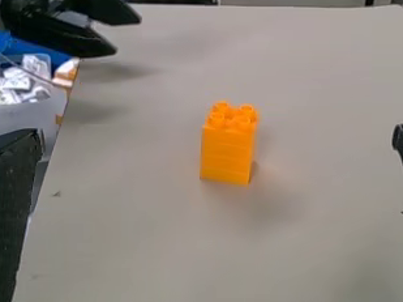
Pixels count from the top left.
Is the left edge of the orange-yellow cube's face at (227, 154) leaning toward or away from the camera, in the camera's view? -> away
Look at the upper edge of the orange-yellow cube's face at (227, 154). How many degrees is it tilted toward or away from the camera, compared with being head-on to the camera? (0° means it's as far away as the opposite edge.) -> 30 degrees toward
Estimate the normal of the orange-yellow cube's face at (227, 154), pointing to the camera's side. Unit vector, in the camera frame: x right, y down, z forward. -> [-0.20, 0.48, -0.85]
